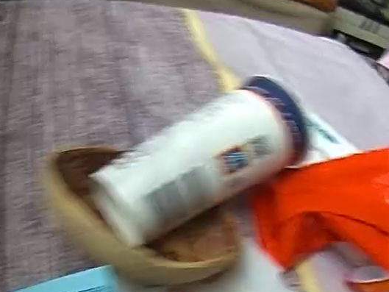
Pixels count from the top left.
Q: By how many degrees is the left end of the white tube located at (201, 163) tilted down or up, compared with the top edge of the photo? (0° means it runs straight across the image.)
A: down by 31 deg
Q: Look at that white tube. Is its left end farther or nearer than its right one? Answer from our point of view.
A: nearer
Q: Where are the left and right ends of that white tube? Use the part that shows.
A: (105, 226) and (301, 107)
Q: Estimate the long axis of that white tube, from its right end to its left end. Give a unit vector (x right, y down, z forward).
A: [-0.79, 0.48, -0.39]
